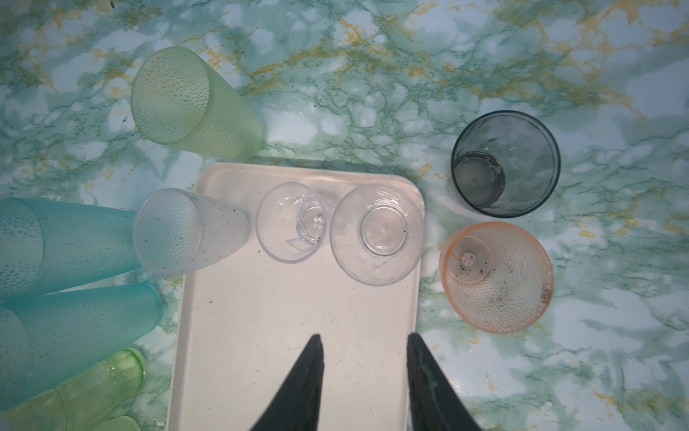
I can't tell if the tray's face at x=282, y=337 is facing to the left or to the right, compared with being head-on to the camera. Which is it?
left
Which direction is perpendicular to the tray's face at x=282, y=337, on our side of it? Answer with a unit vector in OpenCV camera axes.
x=-0.23, y=-0.03, z=-0.97
